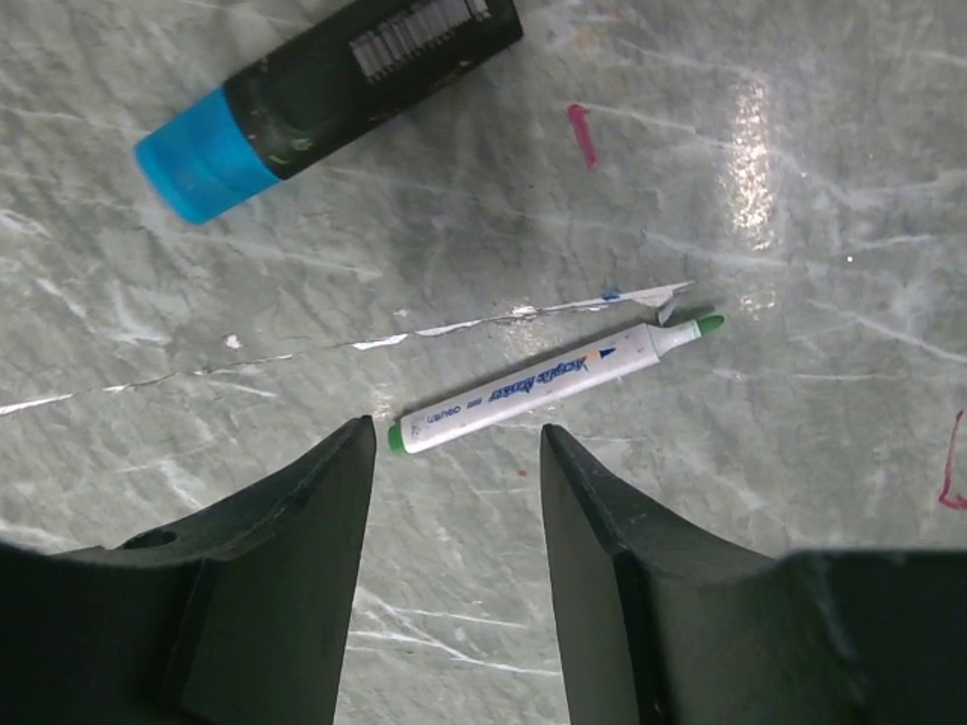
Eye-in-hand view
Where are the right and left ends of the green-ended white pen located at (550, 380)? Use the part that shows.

(721, 314) and (388, 442)

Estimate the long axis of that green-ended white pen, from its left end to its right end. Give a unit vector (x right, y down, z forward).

[0.88, -0.36, -0.31]

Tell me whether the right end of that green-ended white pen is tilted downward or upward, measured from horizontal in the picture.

up

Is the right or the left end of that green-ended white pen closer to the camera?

right

